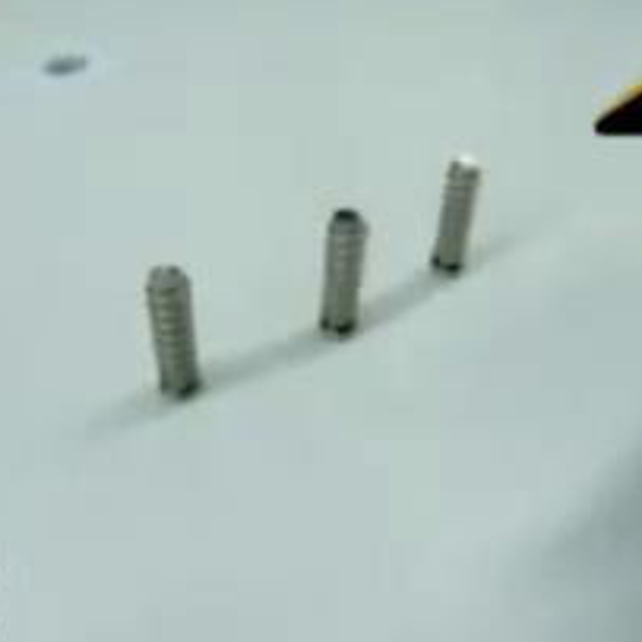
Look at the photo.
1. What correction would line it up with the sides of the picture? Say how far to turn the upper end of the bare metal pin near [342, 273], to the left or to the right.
Turn it 6° left
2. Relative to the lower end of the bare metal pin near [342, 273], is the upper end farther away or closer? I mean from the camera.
Closer
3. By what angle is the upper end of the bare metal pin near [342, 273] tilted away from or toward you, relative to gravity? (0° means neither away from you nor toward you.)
0°
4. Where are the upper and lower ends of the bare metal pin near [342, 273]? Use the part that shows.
[348, 209] and [336, 336]
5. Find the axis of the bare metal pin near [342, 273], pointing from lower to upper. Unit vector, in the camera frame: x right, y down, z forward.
(0.05, -0.71, -0.70)
